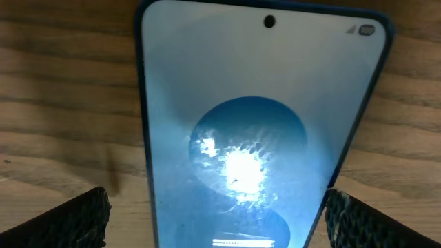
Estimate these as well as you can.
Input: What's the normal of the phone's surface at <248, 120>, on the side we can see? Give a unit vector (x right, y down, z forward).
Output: [0.01, 0.46, -0.89]
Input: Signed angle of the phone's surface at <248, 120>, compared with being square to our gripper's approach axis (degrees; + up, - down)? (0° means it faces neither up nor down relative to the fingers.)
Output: -1
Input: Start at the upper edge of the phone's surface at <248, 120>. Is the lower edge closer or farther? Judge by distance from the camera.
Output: Farther.
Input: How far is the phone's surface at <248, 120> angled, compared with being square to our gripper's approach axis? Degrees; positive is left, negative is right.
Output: -1
